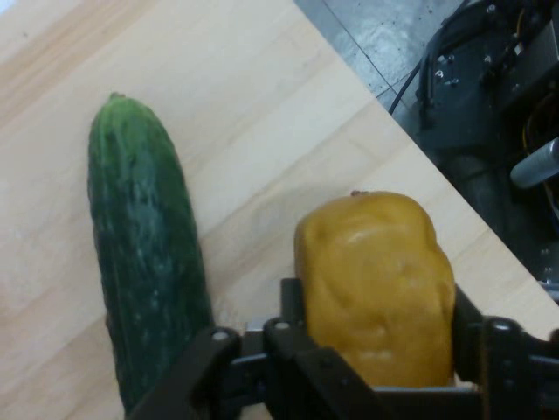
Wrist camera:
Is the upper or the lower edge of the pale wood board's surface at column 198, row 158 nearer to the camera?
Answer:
lower
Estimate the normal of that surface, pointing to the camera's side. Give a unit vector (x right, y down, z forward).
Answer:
[-0.06, -0.09, -0.99]
